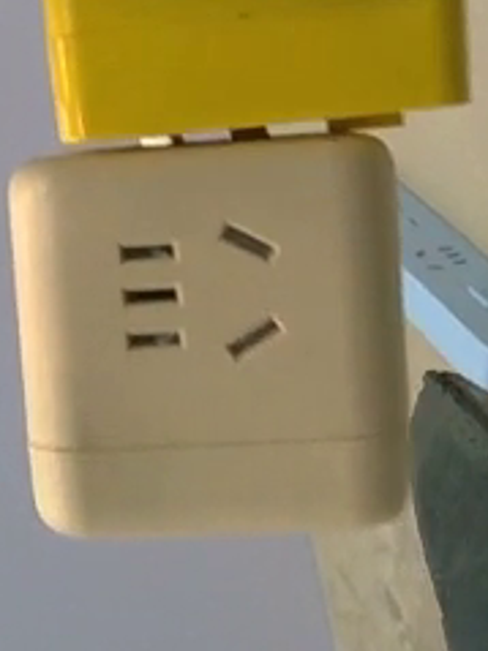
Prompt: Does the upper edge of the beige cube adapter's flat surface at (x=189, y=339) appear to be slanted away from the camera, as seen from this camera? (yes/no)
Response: no

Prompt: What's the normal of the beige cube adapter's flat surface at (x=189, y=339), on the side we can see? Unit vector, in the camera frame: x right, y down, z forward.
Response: (0.02, 0.18, -0.98)

